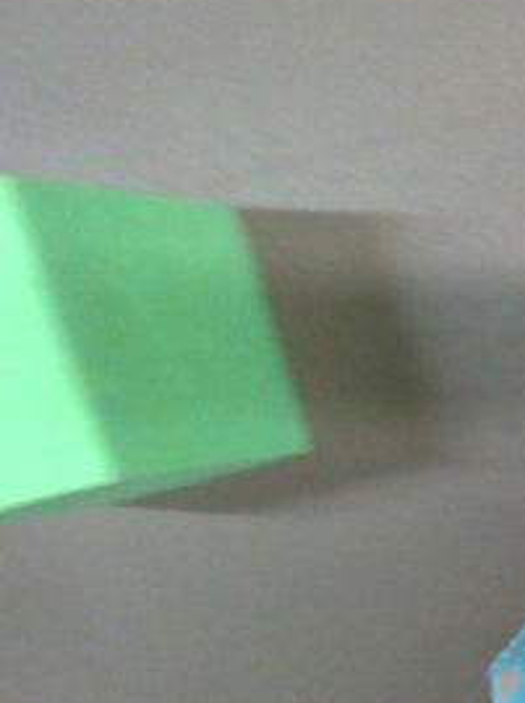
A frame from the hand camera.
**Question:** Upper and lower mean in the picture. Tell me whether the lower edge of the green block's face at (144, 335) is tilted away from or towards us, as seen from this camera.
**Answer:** Towards

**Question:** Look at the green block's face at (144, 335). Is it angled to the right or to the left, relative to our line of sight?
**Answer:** Right

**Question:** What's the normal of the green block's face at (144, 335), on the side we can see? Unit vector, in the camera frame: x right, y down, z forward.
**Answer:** (0.74, -0.26, -0.62)

